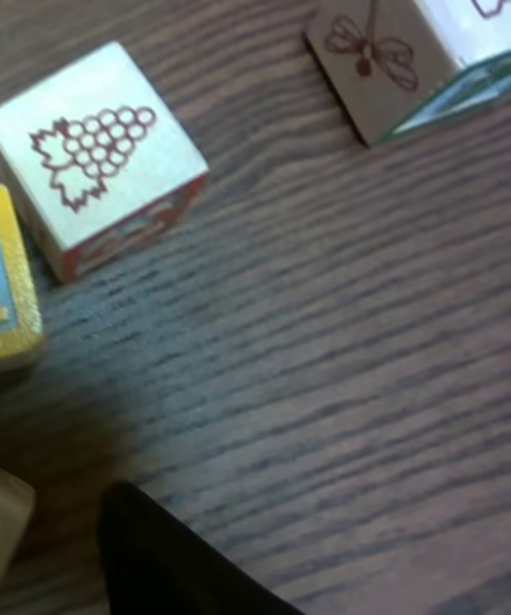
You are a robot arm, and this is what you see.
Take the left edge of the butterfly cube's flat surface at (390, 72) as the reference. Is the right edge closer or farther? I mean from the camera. Closer.
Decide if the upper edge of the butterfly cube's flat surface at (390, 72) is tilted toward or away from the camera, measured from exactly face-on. Toward the camera.
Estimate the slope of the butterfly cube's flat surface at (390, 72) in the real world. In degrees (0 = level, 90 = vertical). 90°.
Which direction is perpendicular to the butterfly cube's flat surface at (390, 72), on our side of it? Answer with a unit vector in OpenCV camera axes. x=-0.87, y=0.35, z=-0.36
